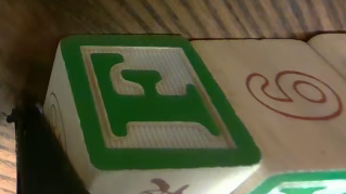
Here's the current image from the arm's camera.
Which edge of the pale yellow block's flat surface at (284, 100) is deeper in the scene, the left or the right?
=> Right
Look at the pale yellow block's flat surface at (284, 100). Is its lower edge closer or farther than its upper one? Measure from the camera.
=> Closer
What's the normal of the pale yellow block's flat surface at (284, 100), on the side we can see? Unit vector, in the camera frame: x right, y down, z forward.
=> [0.35, -0.50, -0.79]
